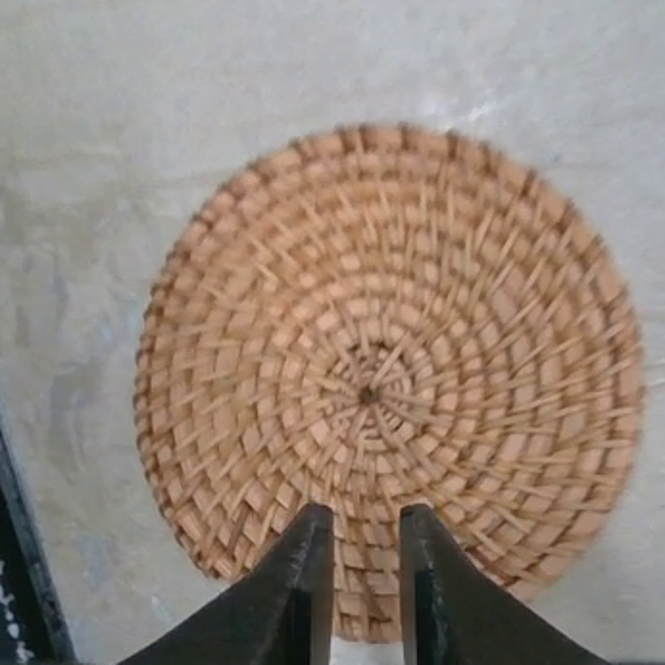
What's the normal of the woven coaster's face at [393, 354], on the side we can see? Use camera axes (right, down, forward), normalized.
x=-0.24, y=-0.10, z=-0.97
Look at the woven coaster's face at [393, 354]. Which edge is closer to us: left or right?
right
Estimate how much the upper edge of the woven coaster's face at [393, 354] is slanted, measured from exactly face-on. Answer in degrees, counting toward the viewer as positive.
-4
